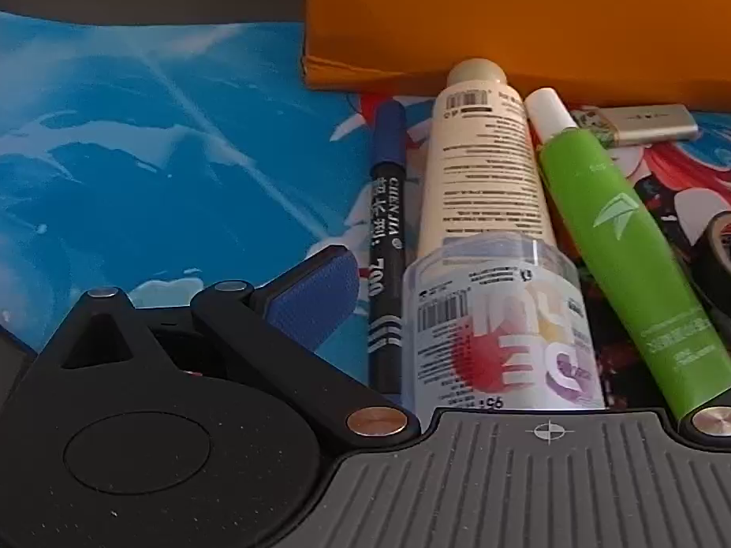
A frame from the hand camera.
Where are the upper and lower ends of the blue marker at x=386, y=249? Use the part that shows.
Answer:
x=392, y=101 and x=387, y=395
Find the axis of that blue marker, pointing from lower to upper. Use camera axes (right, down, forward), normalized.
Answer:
(0.05, -0.83, 0.56)
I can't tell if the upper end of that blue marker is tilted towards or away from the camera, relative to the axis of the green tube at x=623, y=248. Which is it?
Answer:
away
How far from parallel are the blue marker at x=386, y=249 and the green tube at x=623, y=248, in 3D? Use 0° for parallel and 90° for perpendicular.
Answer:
23°
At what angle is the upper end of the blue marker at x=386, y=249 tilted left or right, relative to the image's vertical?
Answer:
right by 1°
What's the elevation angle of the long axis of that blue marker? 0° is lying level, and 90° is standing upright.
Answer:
2°
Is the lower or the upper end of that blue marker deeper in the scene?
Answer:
upper
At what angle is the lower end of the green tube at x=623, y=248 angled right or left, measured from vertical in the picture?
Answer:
right by 30°
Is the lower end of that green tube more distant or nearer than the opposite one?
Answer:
nearer
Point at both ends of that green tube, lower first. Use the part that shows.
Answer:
x=712, y=401 and x=533, y=92
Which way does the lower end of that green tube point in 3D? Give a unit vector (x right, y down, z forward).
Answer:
(0.30, 0.88, -0.38)
